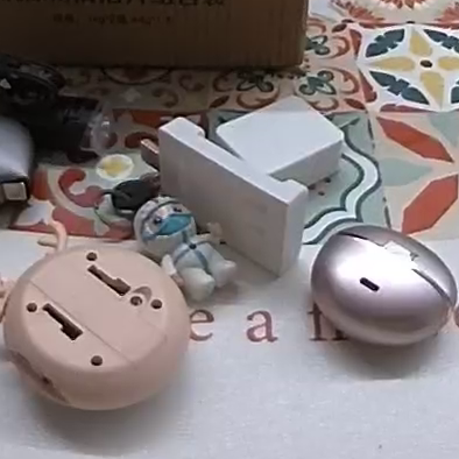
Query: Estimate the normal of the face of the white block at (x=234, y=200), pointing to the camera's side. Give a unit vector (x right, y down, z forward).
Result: x=-0.65, y=0.52, z=-0.56
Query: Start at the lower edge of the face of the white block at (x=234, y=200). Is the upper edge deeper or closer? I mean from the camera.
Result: Closer
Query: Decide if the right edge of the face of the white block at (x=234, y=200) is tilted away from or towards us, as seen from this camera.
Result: Towards
